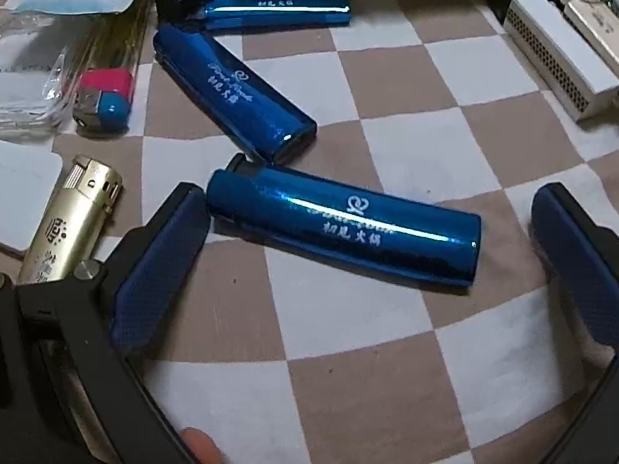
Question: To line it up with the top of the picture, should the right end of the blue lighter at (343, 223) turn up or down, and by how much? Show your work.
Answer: Ends: right (479, 257); left (210, 177)
Result: Turn it up by 16°

